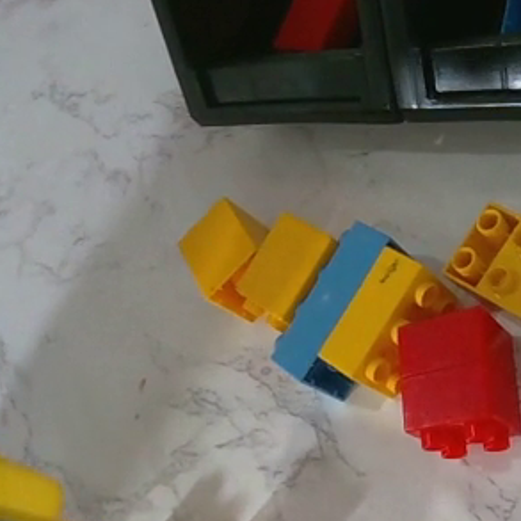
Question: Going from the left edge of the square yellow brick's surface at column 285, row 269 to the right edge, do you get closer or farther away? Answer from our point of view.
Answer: closer

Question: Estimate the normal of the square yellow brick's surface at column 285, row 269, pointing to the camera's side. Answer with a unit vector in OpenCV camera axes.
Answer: (-0.62, -0.38, -0.69)

